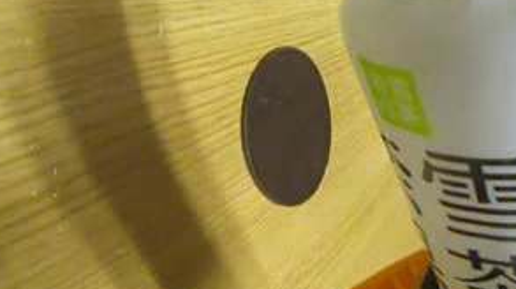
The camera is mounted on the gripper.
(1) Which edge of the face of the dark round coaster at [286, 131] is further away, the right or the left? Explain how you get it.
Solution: Normal (right, down, forward): (0.79, 0.01, -0.61)
Result: right
